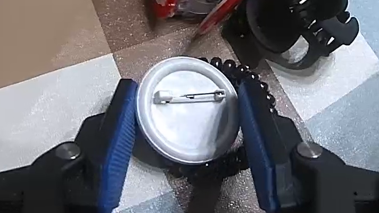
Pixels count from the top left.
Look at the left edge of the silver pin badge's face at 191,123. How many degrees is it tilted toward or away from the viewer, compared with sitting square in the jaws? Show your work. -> Normal (right, down, forward): [0.15, -0.07, -0.99]
Line between the fingertips: [1.00, 0.00, 0.02]
Result: 8 deg toward.
